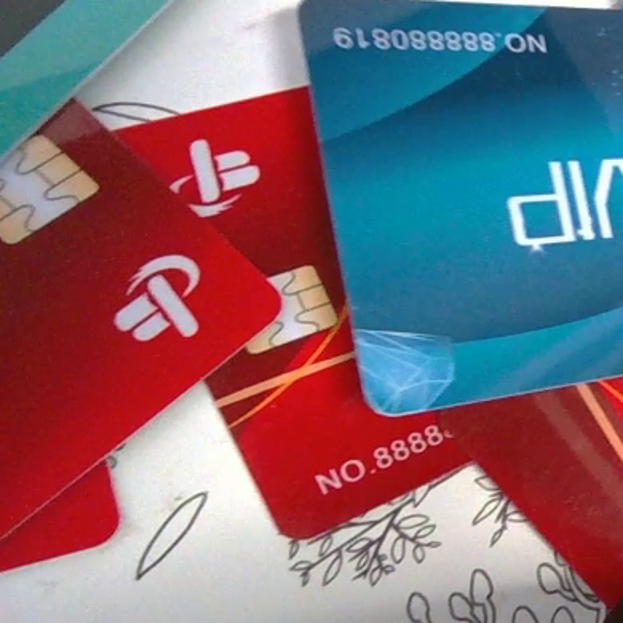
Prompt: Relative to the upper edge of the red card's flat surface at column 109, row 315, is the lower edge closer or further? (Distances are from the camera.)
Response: closer

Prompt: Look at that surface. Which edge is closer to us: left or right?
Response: right

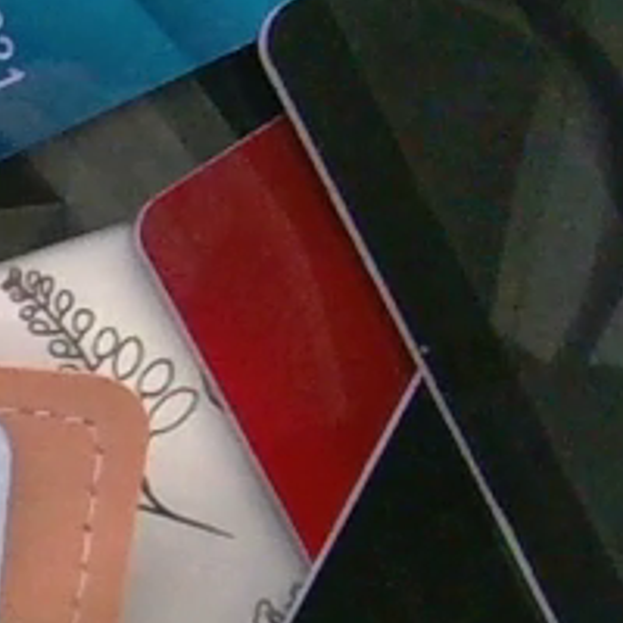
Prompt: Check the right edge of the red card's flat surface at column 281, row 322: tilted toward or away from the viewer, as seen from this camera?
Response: away

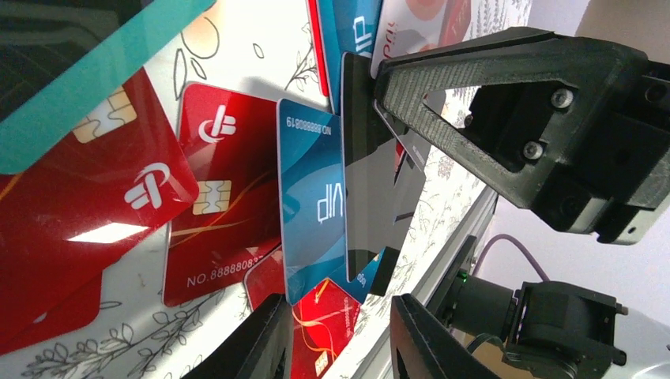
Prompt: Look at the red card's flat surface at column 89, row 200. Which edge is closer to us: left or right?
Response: left

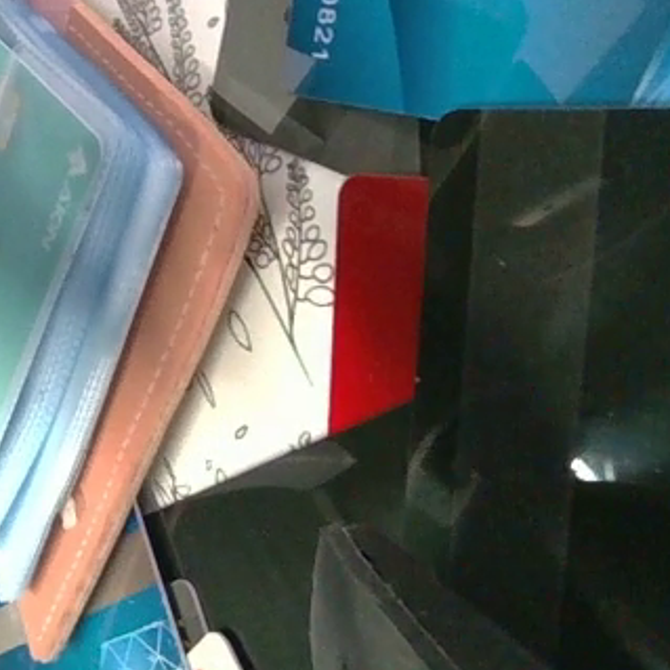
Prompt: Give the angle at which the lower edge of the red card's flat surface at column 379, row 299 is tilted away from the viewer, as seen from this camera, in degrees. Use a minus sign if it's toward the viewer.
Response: 6

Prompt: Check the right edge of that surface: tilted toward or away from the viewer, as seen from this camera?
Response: toward

